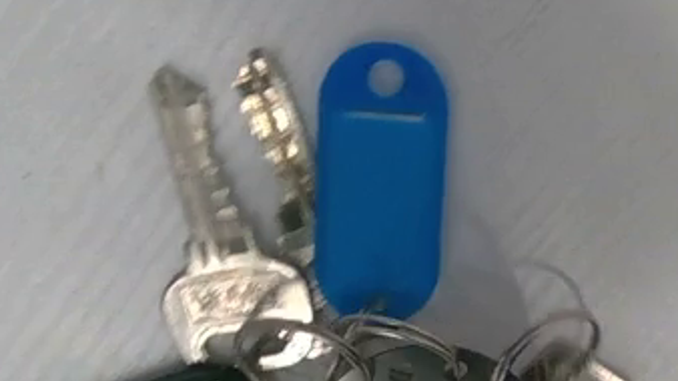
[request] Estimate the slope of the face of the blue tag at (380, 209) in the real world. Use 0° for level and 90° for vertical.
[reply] 0°.
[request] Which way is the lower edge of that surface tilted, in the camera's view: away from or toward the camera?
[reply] Away.
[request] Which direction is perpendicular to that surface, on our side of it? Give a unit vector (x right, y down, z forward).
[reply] (-0.01, 0.18, -0.98)
